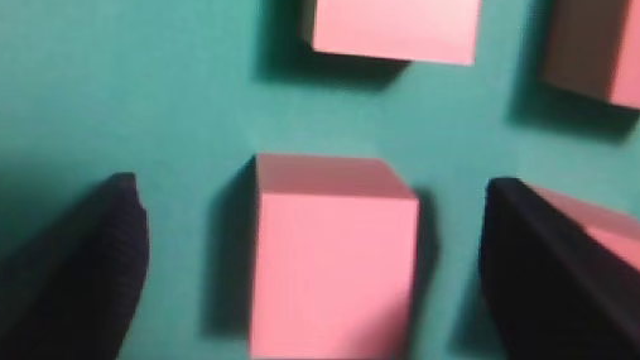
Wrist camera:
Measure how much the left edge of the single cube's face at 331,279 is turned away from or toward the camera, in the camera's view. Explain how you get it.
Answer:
Normal (right, down, forward): [0.11, 0.30, -0.95]
Result: 8° toward the camera
